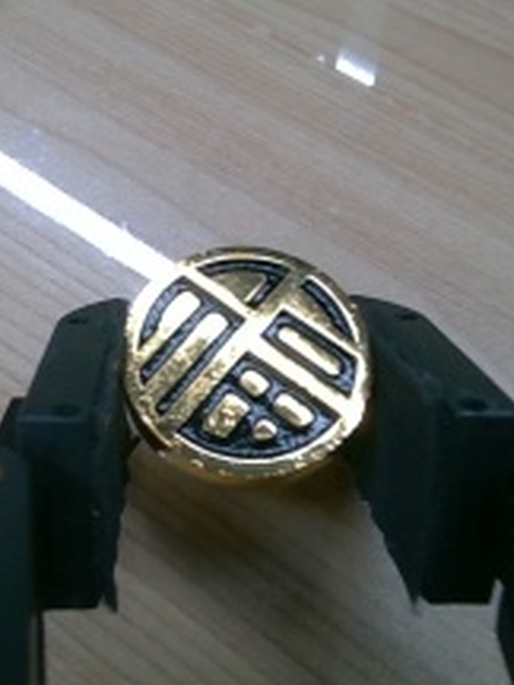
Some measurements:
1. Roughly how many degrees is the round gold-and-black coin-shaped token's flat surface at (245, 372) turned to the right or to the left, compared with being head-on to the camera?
to the right by 2 degrees
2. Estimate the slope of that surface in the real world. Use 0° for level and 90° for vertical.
4 degrees
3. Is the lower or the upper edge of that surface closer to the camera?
the lower edge
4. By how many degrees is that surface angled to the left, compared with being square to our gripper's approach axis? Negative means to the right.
5
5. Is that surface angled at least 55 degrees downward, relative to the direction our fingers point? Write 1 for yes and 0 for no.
0
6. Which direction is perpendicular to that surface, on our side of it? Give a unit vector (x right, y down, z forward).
[0.05, -0.35, -0.94]
